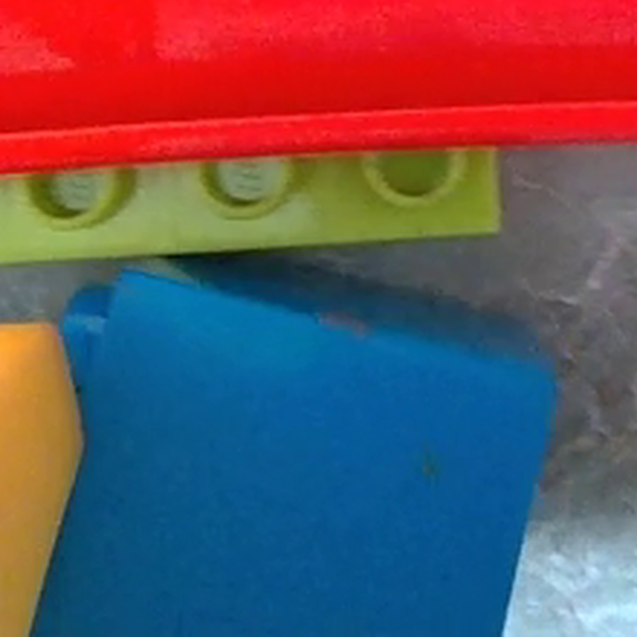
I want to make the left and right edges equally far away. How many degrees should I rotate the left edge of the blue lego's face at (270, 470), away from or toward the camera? Turn it 7 deg toward the camera
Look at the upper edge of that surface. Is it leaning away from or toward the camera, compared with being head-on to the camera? Toward
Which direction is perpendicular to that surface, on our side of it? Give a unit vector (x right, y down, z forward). (-0.08, 0.15, -0.99)
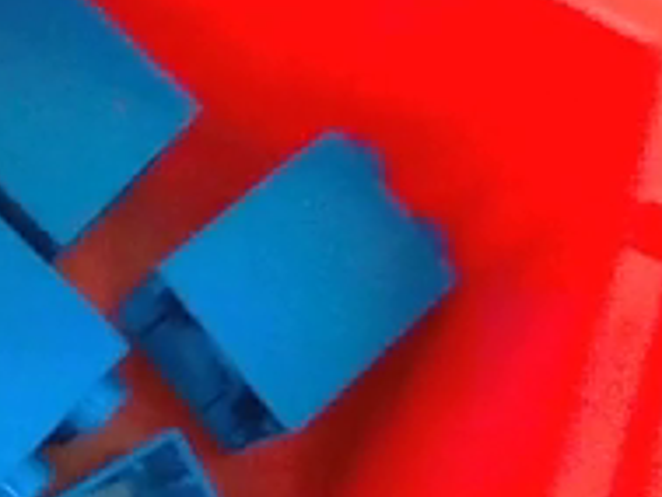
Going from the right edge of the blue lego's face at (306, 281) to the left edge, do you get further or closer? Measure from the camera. Closer
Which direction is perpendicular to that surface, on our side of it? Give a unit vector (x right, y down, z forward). (0.37, -0.23, -0.90)
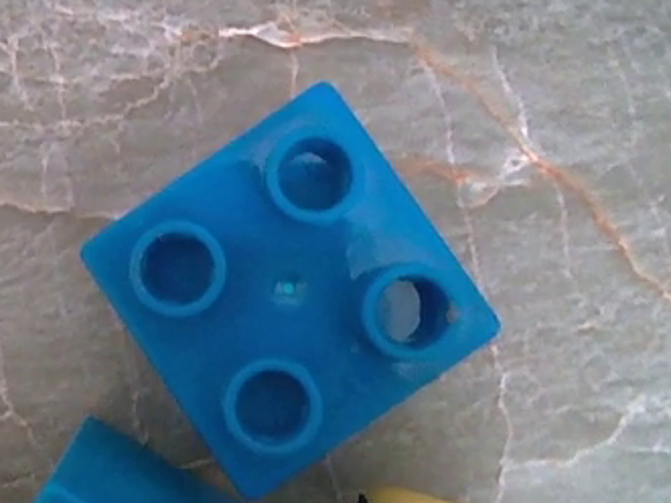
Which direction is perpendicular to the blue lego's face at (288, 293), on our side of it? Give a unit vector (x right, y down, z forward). (0.19, -0.01, -0.98)
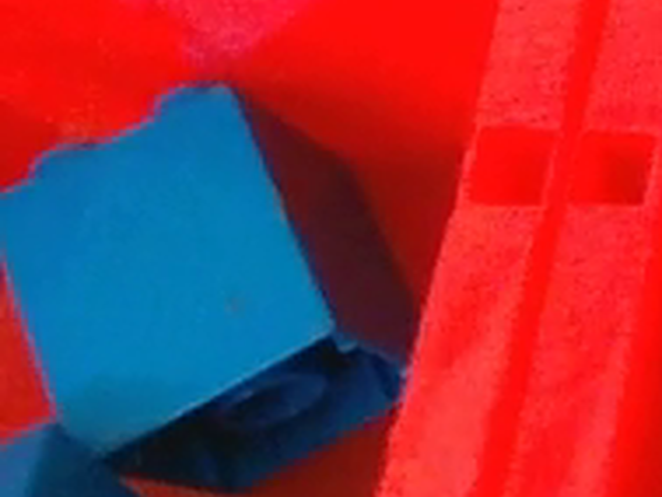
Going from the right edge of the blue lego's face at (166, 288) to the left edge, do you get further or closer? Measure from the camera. Further
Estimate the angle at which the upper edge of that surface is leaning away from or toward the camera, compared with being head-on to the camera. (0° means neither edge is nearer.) 18 deg away
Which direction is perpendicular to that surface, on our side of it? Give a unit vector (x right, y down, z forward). (-0.45, -0.28, -0.85)
